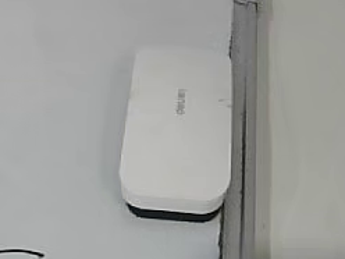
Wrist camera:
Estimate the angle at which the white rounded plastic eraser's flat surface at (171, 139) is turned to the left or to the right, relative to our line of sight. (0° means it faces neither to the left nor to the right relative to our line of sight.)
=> to the right by 3°
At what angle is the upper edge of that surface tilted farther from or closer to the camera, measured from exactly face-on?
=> farther from the camera by 46°
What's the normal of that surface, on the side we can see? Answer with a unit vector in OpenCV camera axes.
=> (0.04, -0.72, -0.69)
